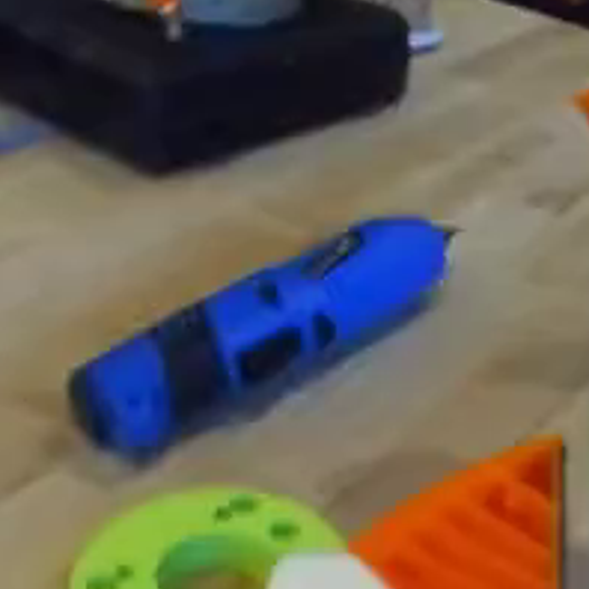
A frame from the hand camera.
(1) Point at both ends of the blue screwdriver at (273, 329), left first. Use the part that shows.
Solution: (79, 426) and (454, 238)
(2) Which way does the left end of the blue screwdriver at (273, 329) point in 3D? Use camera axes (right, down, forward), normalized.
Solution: (-0.73, 0.37, -0.58)
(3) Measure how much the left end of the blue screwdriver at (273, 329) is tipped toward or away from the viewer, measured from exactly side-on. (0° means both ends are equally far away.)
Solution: toward by 35 deg
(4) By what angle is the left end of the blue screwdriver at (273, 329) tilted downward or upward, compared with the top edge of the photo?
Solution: down by 27 deg
